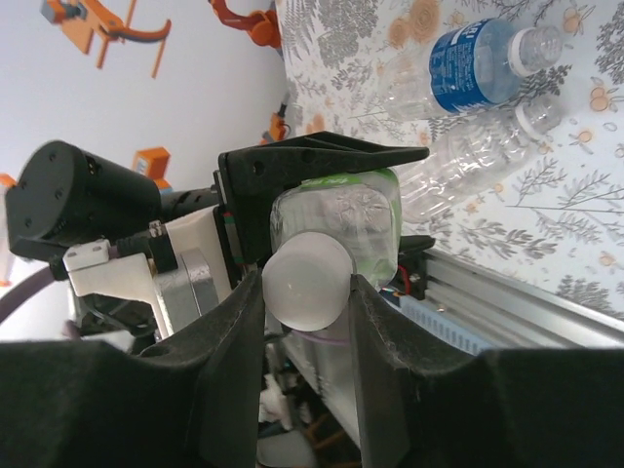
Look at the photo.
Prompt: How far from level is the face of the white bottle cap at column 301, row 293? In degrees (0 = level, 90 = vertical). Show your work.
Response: Normal (right, down, forward): (-0.09, 0.23, -0.97)
Up: (-0.88, 0.27, -0.38)
Result: 59°

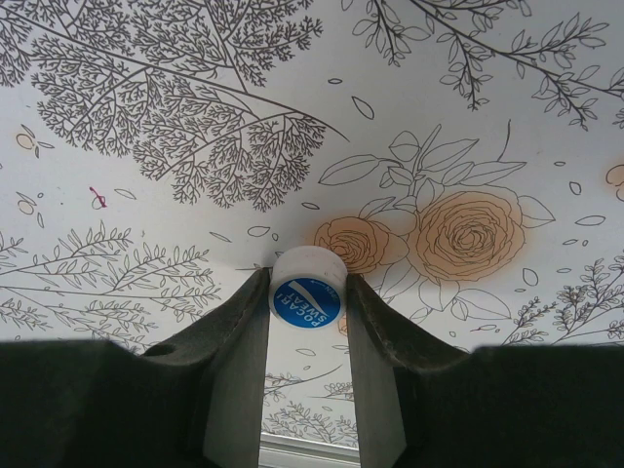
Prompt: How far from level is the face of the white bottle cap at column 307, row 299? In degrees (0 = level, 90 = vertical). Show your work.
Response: Normal (right, down, forward): (-0.08, 0.53, -0.84)
Up: (-0.09, 0.55, -0.83)
Result: 2°

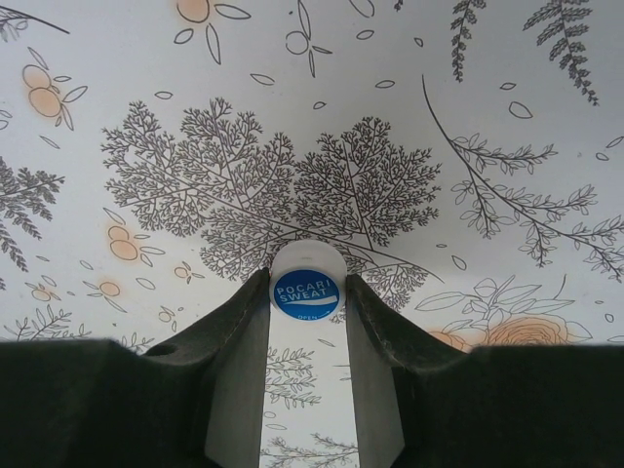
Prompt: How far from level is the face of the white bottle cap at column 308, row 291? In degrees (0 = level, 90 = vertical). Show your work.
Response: Normal (right, down, forward): (0.04, 0.41, -0.91)
Up: (-0.06, 0.51, -0.86)
Result: 9°

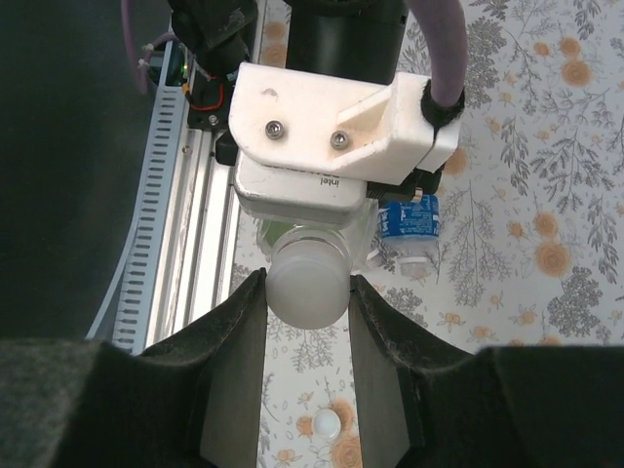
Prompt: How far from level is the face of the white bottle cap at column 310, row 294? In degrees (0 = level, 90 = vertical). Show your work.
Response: Normal (right, down, forward): (-0.04, 0.34, -0.94)
Up: (-0.01, -0.22, -0.98)
Result: 33°

